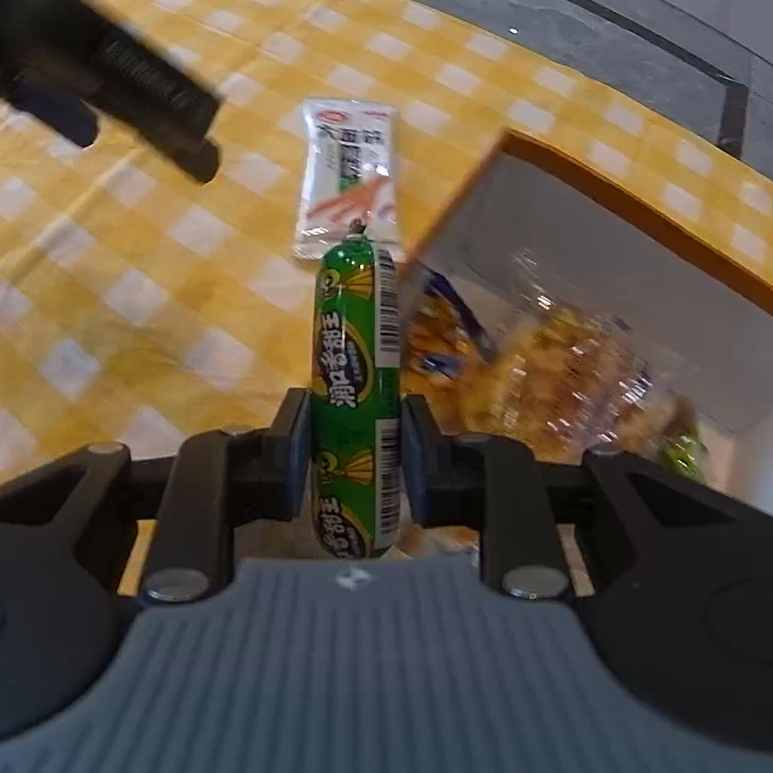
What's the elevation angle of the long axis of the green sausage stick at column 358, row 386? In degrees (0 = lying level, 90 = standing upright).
26 degrees

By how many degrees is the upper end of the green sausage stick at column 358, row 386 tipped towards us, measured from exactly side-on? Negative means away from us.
6

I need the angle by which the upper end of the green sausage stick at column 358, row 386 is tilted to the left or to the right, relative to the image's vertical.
1 degree right

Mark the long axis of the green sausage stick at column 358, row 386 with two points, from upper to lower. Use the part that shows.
column 362, row 212 and column 355, row 559

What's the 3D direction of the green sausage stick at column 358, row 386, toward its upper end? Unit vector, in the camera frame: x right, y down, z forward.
x=0.02, y=-1.00, z=-0.09

